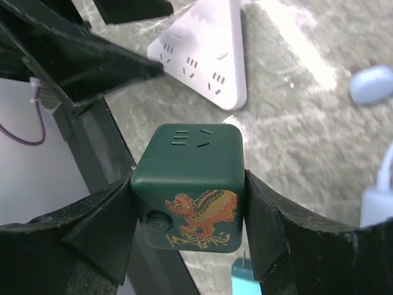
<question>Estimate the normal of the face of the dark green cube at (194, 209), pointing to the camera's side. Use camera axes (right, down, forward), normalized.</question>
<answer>(-0.10, 0.53, -0.84)</answer>
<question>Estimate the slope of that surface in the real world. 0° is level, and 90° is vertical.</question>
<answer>35°</answer>
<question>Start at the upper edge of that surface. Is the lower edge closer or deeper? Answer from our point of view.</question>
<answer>deeper</answer>
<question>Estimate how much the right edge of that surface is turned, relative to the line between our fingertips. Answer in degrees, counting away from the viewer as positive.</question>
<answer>-5</answer>
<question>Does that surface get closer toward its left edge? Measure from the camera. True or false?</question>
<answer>false</answer>
